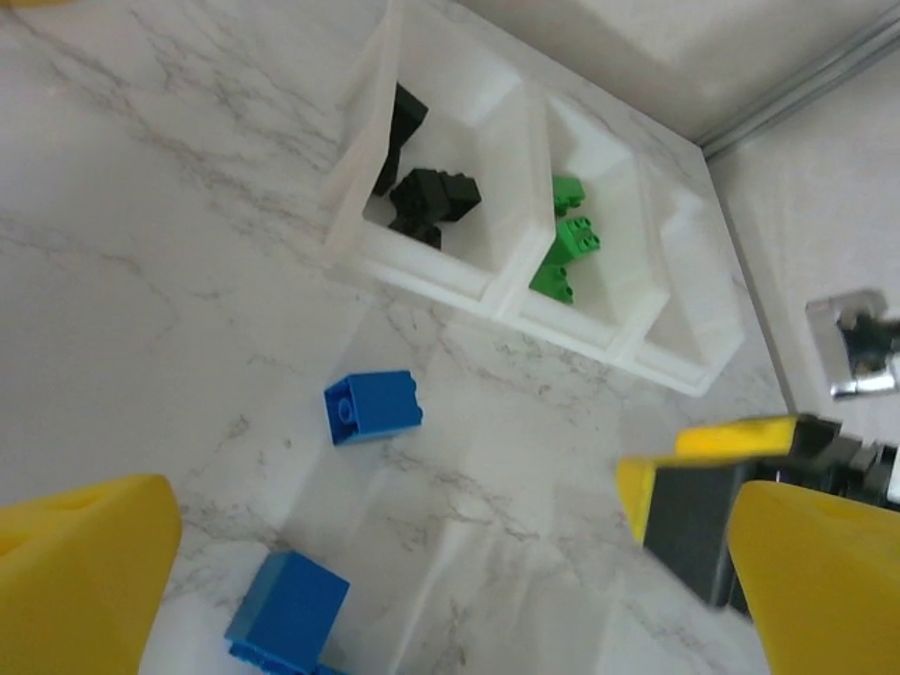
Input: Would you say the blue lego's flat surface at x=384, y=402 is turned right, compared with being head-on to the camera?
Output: Yes.
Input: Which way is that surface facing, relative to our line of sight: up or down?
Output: Up.
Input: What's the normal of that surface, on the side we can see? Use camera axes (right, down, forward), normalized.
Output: (0.58, -0.34, -0.74)
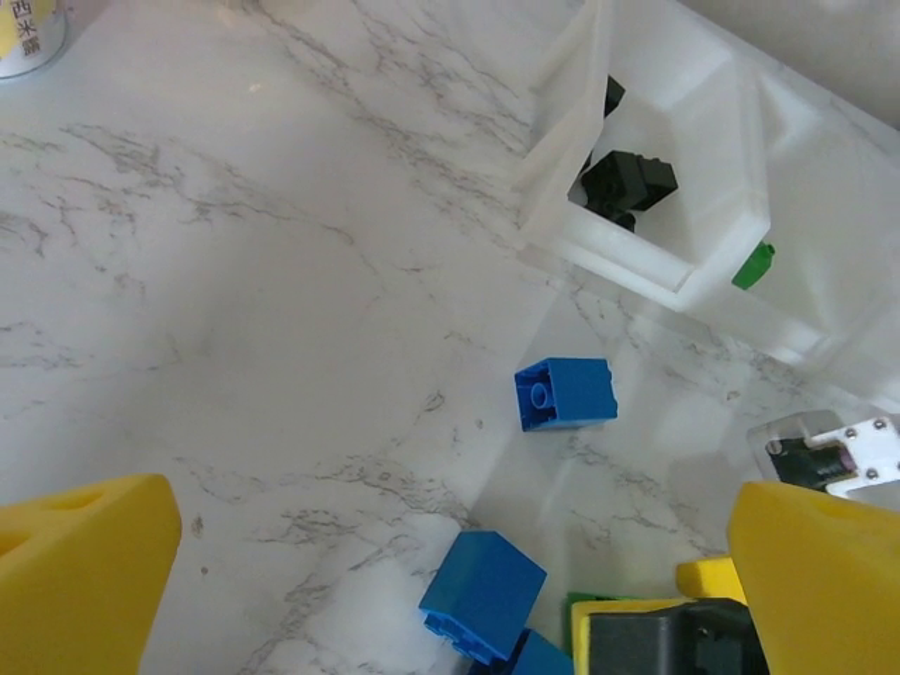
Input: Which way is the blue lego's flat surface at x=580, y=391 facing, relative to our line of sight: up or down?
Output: Up.
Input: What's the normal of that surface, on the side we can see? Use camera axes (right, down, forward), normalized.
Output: (0.44, -0.30, -0.85)
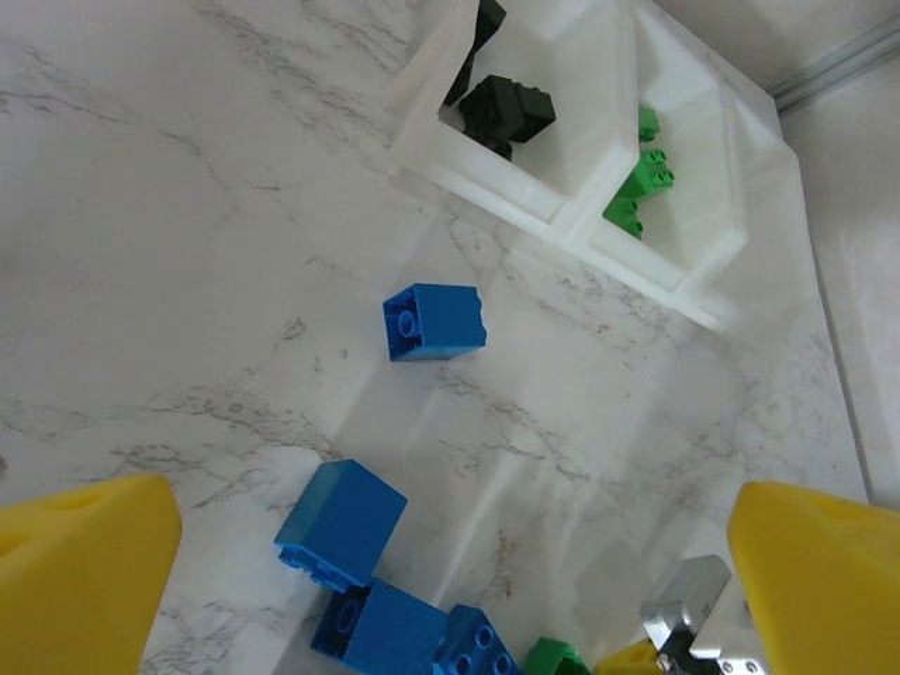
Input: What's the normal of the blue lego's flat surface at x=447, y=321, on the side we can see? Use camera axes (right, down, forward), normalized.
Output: (0.59, -0.23, -0.78)
